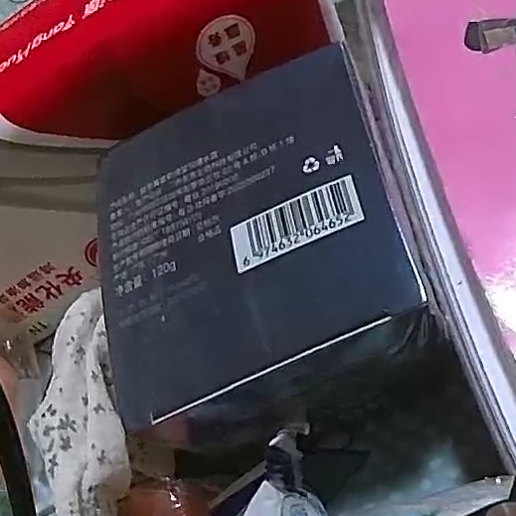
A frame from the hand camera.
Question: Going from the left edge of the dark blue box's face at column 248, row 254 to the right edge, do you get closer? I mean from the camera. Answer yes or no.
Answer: Yes

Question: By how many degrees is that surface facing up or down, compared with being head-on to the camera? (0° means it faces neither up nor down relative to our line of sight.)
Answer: 25° up

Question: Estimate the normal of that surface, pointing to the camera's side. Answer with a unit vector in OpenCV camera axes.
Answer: x=-0.40, y=-0.38, z=-0.83

